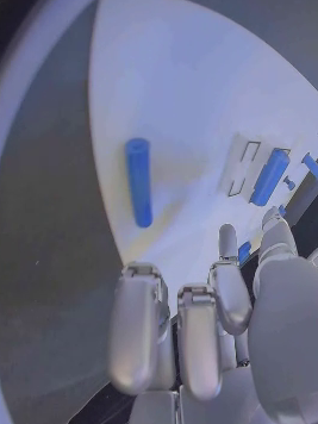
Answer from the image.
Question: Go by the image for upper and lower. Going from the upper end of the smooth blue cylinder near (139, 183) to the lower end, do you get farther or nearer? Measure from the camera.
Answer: Farther

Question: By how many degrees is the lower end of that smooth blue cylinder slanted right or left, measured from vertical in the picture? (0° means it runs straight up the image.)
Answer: 5 degrees right

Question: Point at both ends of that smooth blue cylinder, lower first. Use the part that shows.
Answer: (144, 227) and (137, 138)

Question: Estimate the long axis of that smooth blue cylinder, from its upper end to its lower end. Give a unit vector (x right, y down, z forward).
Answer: (0.05, 0.71, 0.71)

